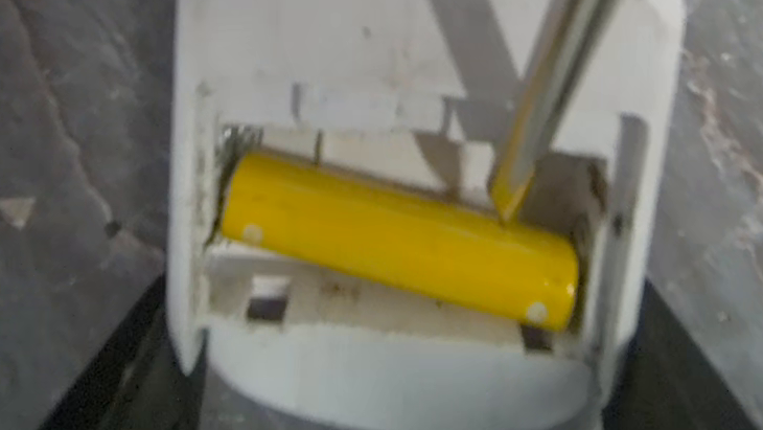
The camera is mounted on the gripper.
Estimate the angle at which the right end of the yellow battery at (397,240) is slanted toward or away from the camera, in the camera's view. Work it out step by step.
Ends: right (577,289); left (226,193)
Axis, left to right (right, down, forward): [0.97, 0.23, 0.04]
Result: 4° away from the camera
